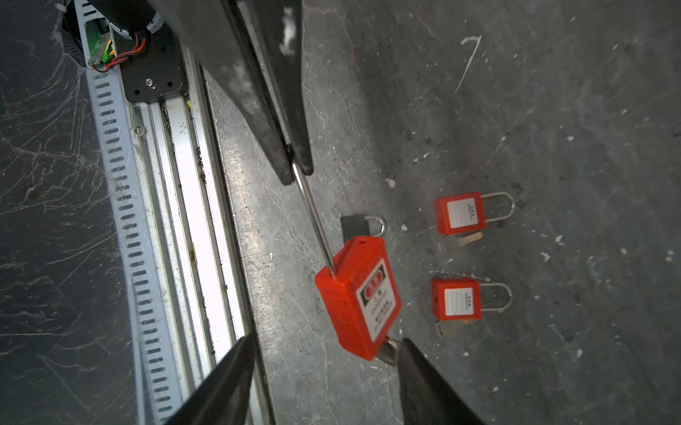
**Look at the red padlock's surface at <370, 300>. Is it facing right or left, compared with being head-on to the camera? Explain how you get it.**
Normal (right, down, forward): [0.72, -0.01, -0.69]
Result: Right

